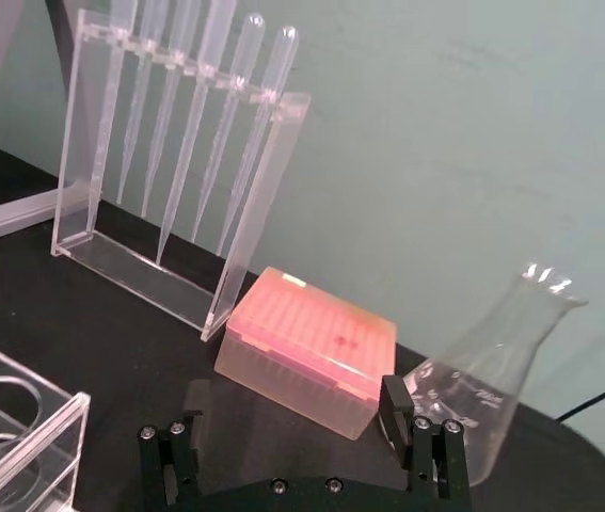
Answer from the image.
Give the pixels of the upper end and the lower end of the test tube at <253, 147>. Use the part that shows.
<292, 27> and <217, 253>
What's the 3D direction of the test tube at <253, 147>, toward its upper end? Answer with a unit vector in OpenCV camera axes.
[0.37, -0.80, -0.48]
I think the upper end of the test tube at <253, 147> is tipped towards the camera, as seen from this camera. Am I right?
Yes.
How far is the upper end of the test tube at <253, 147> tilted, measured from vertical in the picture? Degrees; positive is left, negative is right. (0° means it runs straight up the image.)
-18
